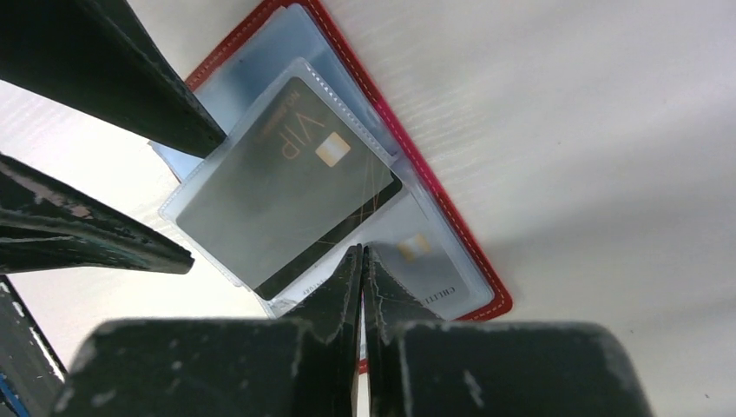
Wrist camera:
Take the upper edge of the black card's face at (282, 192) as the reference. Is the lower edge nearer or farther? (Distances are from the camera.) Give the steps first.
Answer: Normal (right, down, forward): [-0.18, 0.34, -0.92]
Result: farther
